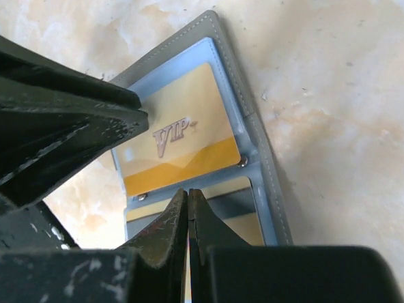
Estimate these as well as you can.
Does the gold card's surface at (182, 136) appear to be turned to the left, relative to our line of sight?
Yes
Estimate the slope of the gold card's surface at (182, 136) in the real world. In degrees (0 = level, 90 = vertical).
4°
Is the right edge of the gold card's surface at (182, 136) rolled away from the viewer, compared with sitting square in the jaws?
No
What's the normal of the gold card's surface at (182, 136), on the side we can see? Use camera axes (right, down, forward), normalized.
[-0.51, 0.02, -0.86]
